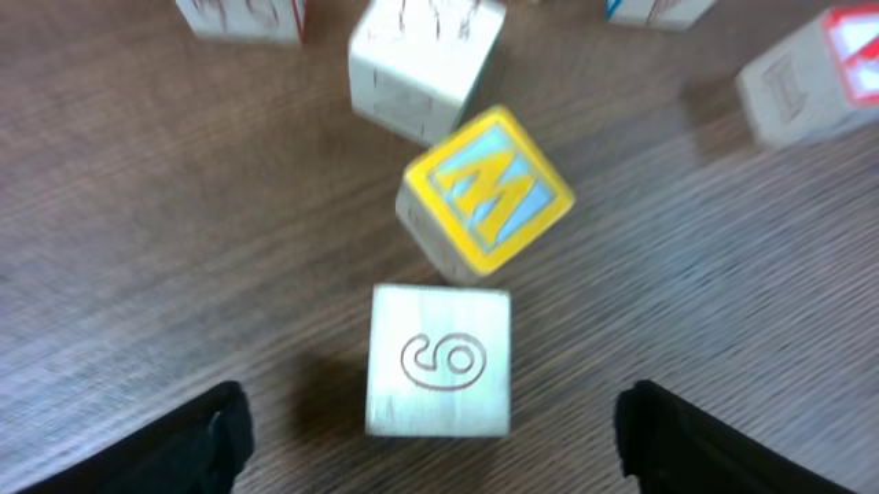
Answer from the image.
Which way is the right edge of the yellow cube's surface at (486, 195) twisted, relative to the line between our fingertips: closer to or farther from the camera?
Farther
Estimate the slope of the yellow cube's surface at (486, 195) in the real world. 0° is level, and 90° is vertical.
1°
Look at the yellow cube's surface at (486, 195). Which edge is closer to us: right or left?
The left edge
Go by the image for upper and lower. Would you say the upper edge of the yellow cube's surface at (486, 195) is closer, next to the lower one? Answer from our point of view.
No
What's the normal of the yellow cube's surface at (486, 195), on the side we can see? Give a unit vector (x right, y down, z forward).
x=0.15, y=-0.20, z=-0.97
